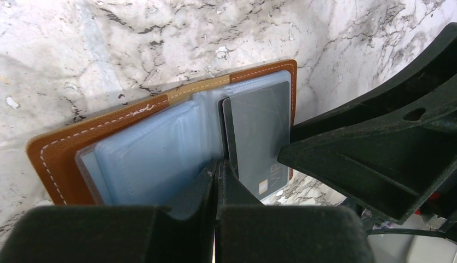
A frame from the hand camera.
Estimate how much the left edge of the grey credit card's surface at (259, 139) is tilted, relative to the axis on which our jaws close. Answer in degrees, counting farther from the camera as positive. -36
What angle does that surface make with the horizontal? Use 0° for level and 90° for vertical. 2°
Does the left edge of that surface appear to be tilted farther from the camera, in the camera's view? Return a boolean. false
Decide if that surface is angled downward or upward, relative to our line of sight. down
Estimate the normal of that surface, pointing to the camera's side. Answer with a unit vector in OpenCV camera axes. (0.60, 0.27, -0.76)
